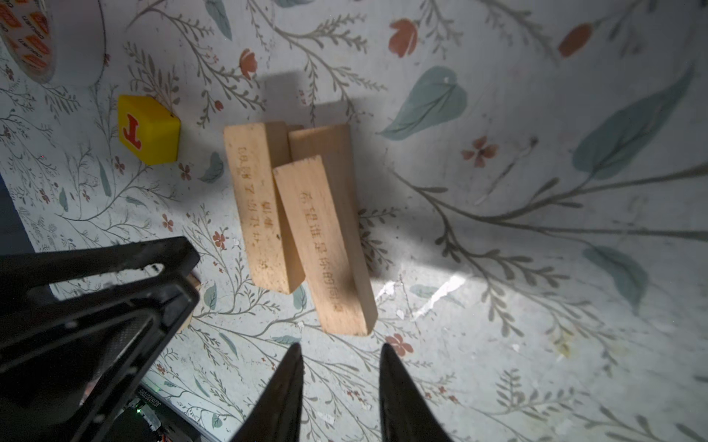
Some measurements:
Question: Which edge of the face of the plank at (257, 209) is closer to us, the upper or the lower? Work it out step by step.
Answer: Normal (right, down, forward): (-0.39, 0.33, -0.86)
Result: The upper edge

